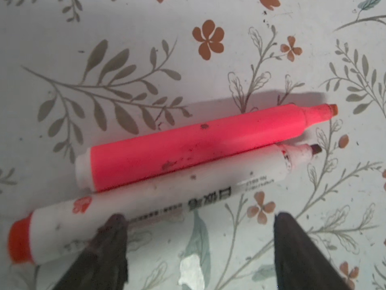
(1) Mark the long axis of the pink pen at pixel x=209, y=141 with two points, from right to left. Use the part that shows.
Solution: x=337, y=108 and x=76, y=176
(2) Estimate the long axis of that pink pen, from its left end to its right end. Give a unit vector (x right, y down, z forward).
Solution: [0.95, -0.22, 0.22]
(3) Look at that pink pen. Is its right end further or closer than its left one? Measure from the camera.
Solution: further
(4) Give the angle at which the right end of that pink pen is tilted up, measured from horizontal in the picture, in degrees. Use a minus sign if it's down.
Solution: 15
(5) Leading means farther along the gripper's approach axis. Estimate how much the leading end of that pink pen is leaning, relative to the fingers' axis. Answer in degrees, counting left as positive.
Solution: -71
